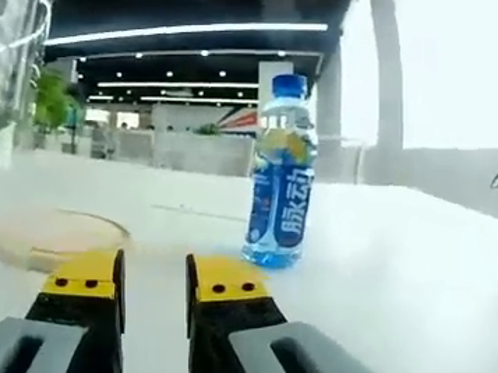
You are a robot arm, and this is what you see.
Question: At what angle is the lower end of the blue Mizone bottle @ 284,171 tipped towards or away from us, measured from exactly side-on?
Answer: away by 2 deg

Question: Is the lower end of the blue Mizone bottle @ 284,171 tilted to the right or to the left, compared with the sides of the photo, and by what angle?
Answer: left by 5 deg

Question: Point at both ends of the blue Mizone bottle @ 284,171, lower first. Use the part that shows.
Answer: 271,267 and 288,74

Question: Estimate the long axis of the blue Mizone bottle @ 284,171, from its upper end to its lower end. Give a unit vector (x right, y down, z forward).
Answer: x=-0.09, y=0.99, z=0.08

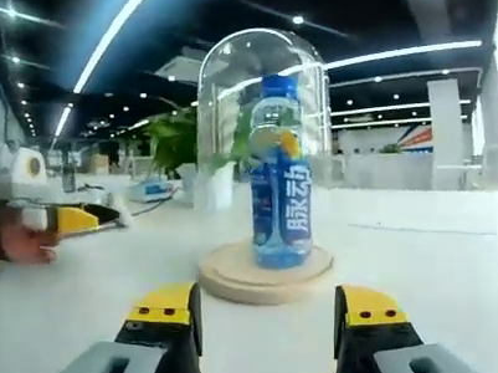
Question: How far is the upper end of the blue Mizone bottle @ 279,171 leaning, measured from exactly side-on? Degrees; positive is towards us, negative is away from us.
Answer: 3

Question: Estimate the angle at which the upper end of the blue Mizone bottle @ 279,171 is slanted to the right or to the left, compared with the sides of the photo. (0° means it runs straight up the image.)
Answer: left by 3 deg

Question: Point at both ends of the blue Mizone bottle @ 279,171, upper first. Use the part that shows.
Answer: 273,75 and 283,268

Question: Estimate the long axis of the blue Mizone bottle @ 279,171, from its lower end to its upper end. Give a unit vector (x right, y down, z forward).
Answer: x=-0.06, y=-0.99, z=-0.09

